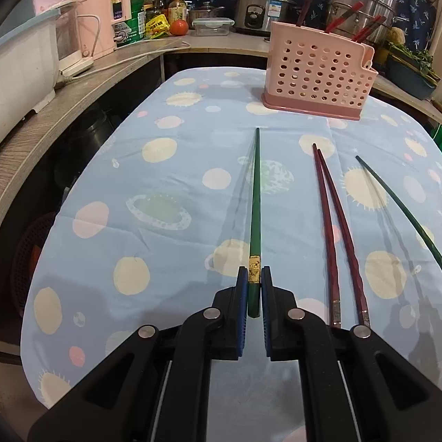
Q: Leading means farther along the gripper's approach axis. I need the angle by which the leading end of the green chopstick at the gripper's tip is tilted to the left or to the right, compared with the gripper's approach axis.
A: right by 2 degrees
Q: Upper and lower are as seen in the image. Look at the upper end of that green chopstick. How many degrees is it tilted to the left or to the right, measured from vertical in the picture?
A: right by 1 degree
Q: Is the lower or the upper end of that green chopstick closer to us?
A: lower
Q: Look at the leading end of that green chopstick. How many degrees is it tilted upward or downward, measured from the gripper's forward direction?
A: up by 27 degrees
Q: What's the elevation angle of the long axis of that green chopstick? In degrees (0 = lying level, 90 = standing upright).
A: 15 degrees
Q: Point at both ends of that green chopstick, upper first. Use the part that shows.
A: (257, 128) and (254, 318)
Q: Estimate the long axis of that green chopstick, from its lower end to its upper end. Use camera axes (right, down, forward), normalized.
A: (0.13, -0.68, 0.72)
